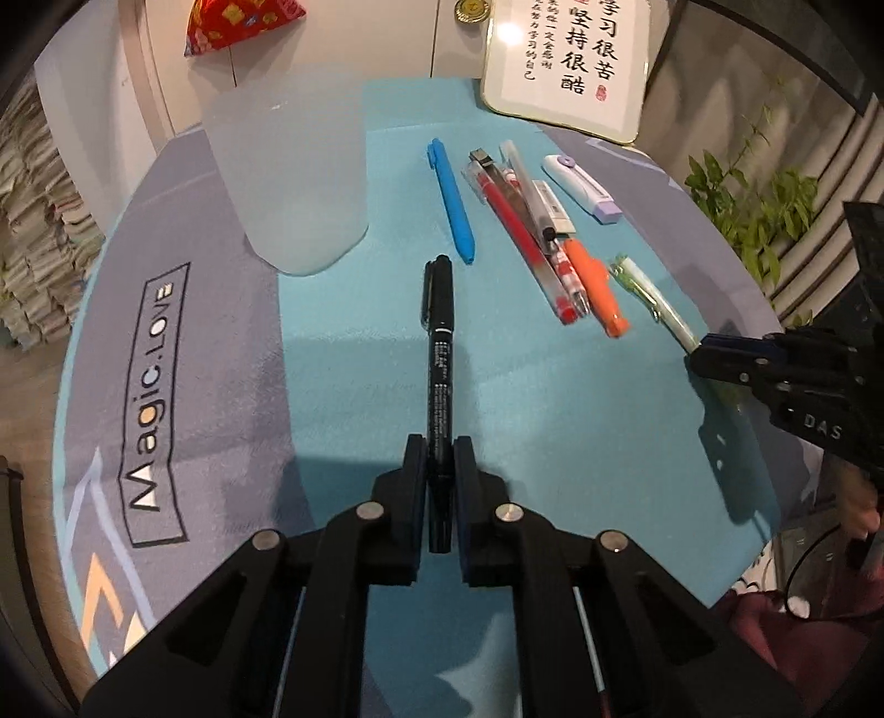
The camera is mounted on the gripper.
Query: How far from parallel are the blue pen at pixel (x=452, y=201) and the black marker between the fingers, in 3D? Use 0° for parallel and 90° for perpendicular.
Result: 9°
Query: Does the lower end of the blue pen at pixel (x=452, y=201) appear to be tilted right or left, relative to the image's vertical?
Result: right
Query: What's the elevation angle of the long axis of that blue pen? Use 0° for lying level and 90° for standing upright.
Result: 1°
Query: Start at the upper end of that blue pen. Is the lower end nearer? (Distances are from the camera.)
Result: yes
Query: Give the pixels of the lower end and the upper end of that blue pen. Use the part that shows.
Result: (x=470, y=265) and (x=432, y=138)
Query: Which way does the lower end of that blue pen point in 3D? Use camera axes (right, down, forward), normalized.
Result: [0.15, 0.89, -0.43]
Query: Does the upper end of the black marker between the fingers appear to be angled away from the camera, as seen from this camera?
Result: yes
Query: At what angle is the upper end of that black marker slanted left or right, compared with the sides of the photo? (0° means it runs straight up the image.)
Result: left by 1°
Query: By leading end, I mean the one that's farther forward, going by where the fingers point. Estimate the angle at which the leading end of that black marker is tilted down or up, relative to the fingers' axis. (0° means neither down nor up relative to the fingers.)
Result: up by 47°
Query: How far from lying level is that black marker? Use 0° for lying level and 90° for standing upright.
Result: 1°
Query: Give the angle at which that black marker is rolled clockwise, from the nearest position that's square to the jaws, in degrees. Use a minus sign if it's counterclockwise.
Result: -1
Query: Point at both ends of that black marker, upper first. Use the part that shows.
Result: (x=438, y=254) and (x=441, y=553)
